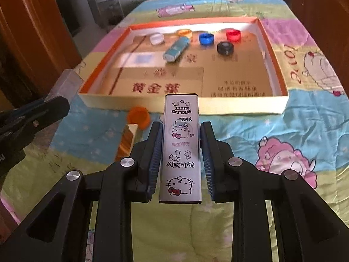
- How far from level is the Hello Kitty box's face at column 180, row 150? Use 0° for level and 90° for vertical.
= 9°
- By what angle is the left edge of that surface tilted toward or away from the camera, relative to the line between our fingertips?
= Away from the camera by 4°
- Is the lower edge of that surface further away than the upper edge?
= No
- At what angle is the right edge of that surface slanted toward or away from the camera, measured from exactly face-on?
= Toward the camera by 4°
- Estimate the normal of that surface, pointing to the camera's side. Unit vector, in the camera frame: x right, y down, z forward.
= x=-0.10, y=-0.41, z=-0.91
